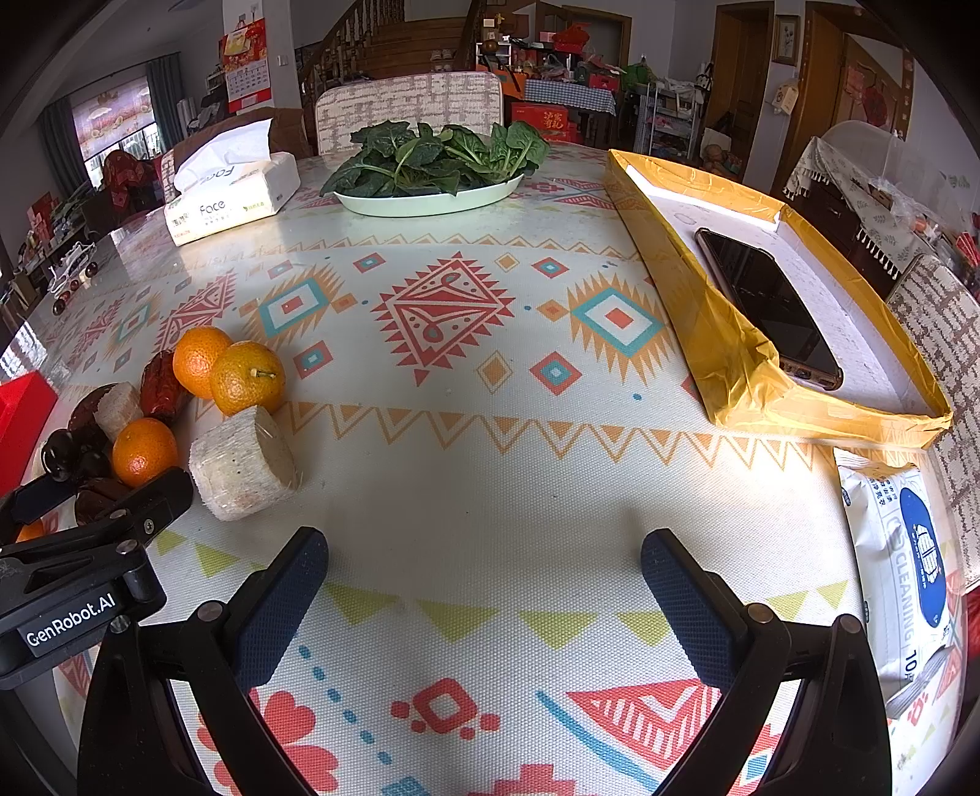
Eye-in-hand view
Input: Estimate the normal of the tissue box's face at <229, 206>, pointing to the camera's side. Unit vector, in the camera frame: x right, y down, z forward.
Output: x=0.10, y=0.76, z=-0.64
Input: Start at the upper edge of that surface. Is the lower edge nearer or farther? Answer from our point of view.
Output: farther
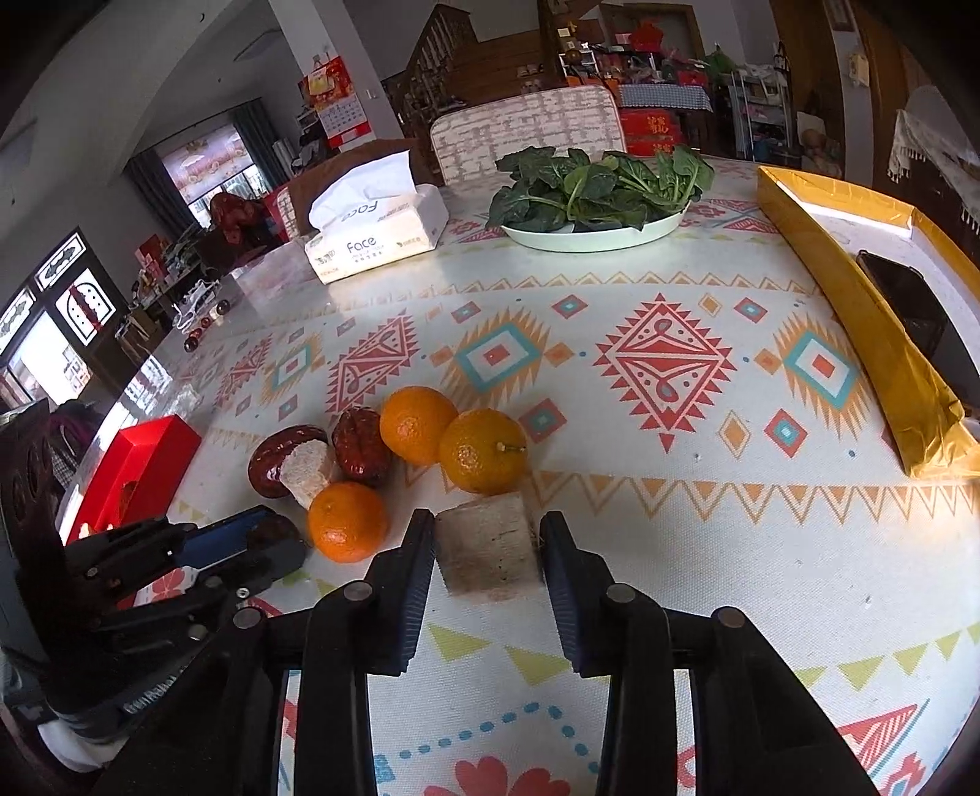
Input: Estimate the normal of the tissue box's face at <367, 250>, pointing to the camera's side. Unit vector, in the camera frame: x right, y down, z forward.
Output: x=-0.11, y=0.72, z=-0.68
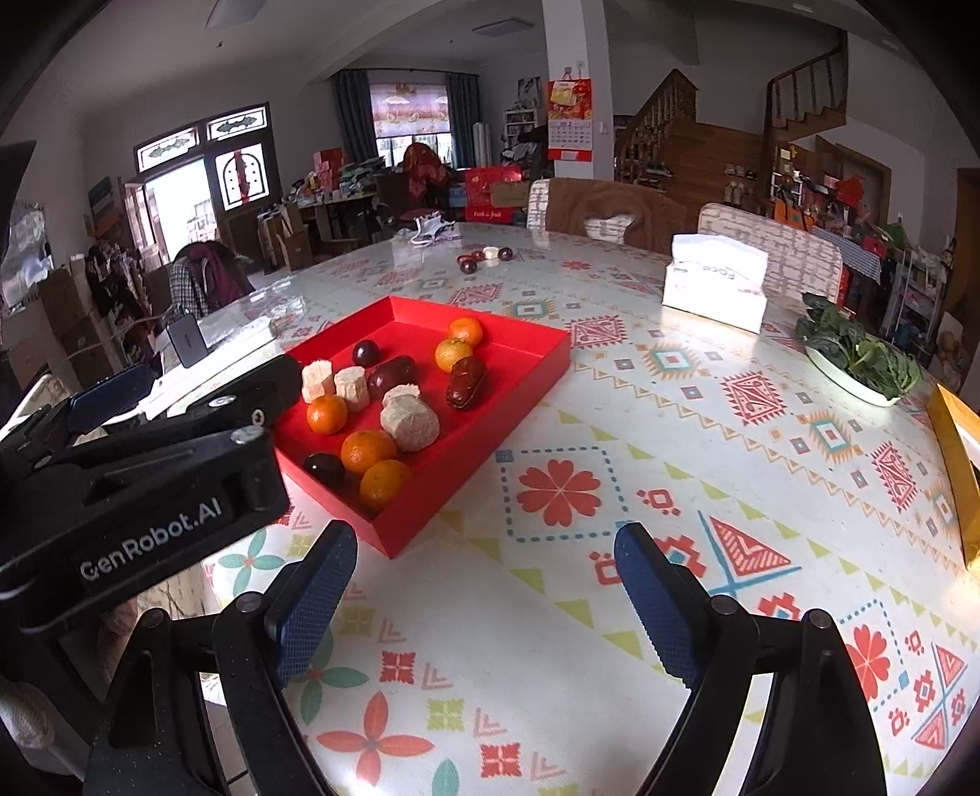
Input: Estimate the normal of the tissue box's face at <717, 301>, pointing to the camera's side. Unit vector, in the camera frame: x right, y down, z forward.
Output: x=-0.53, y=0.51, z=-0.68
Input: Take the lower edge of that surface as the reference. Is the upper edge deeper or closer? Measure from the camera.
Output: closer
